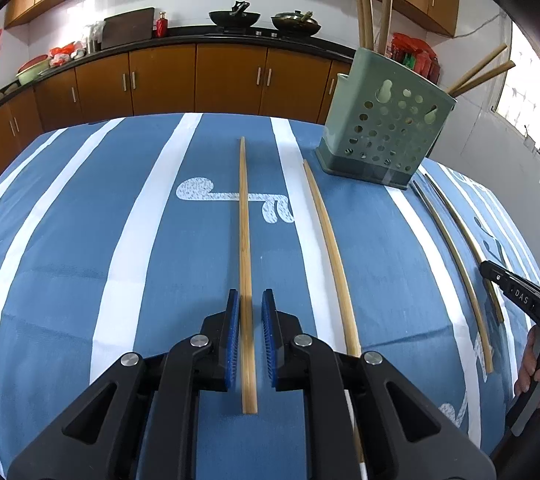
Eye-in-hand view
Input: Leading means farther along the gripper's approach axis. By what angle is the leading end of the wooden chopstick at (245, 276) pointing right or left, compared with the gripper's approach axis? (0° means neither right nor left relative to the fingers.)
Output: Left by 2 deg.
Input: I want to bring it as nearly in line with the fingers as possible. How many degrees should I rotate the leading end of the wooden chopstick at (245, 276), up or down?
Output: Turn it down by 36 deg.
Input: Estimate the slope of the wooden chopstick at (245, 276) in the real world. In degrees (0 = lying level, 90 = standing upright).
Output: 0 deg.
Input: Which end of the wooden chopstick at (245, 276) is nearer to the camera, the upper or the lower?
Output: Lower.
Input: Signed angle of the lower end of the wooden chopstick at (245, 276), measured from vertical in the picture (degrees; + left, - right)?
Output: -1
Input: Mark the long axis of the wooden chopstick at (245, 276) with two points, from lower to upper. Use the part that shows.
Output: (249, 413) and (242, 137)
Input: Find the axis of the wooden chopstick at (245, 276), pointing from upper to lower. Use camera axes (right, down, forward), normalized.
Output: [0.09, 0.78, -0.62]
